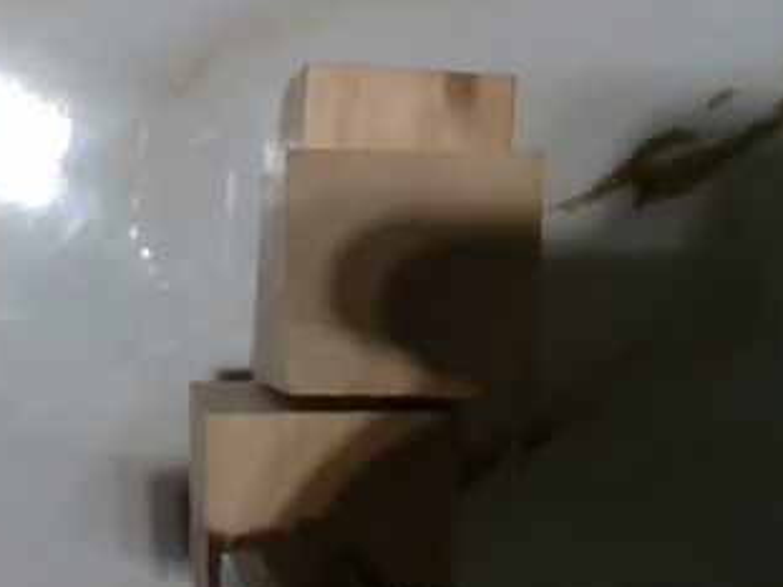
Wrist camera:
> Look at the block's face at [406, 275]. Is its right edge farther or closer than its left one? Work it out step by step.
Normal (right, down, forward): [0.25, 0.06, -0.97]
Result: Farther.
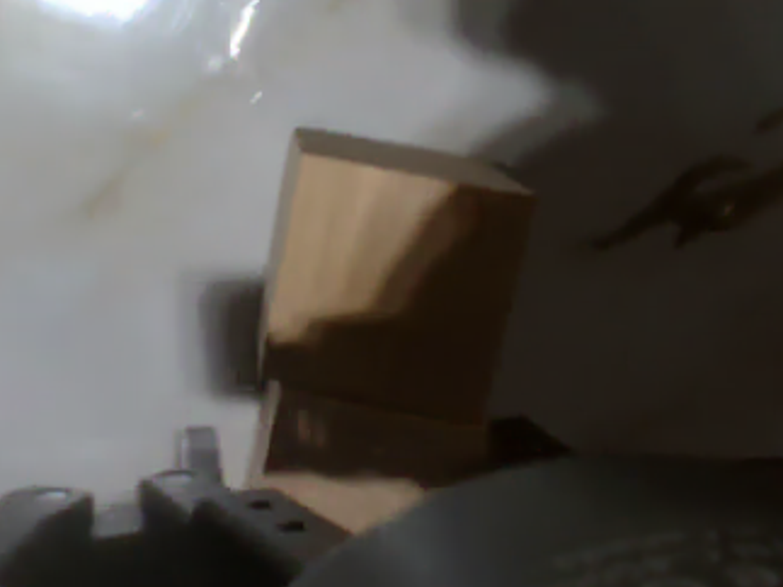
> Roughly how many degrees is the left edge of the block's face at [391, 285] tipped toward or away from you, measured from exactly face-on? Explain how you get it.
Normal (right, down, forward): [0.11, 0.28, -0.95]
Result: 7° toward.
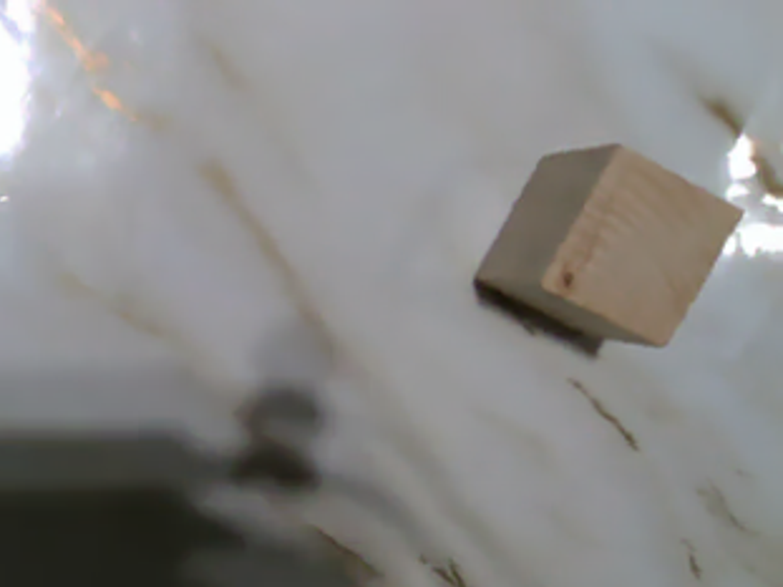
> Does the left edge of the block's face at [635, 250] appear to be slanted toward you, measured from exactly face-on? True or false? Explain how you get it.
Normal (right, down, forward): [0.37, 0.07, -0.93]
Result: True.
